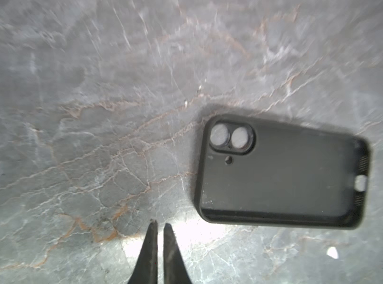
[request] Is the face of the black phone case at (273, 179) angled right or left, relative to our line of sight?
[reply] right
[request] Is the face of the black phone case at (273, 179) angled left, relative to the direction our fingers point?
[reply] nope
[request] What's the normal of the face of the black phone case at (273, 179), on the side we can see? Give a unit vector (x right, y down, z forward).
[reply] x=0.34, y=0.03, z=-0.94
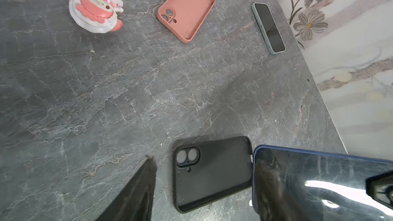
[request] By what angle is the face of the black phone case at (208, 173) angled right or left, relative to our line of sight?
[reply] 33° right
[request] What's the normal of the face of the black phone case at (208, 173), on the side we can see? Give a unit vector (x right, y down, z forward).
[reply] x=0.49, y=-0.16, z=-0.86
